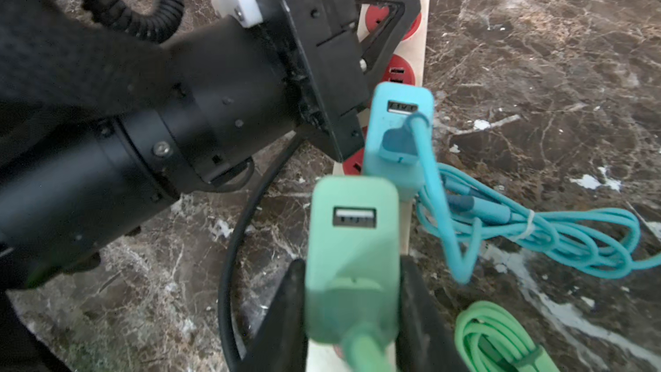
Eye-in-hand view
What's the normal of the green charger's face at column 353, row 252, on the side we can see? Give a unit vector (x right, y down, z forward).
[-0.06, -0.08, -1.00]
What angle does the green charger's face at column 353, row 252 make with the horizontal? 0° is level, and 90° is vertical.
11 degrees.
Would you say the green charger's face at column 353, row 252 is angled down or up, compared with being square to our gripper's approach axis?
Up.
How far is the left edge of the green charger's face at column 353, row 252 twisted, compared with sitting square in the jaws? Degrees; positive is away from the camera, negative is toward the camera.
-1
